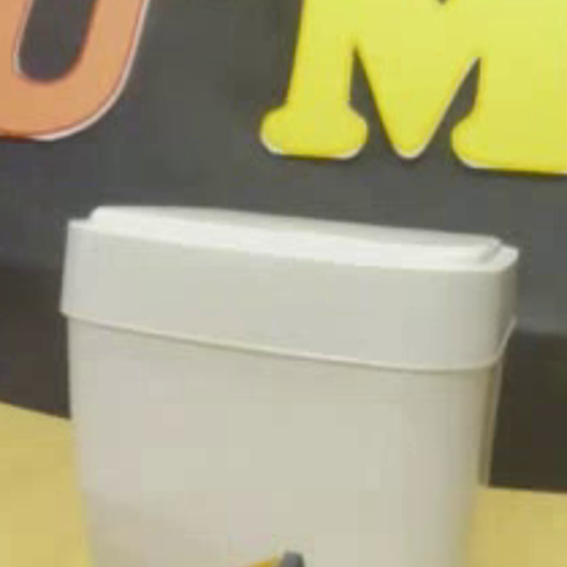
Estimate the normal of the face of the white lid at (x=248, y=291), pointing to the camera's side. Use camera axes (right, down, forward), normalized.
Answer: (-0.33, 0.15, -0.93)
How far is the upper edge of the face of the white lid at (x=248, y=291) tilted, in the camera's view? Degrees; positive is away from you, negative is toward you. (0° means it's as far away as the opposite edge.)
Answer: -10
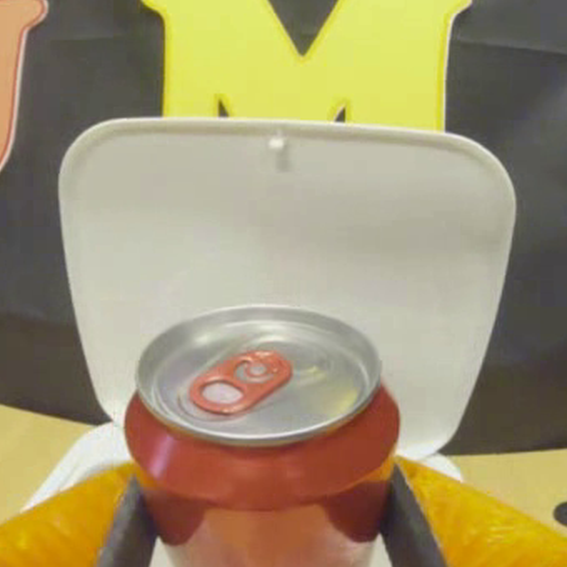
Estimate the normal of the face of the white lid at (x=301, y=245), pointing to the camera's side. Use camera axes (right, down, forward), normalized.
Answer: (-0.12, 0.43, -0.90)
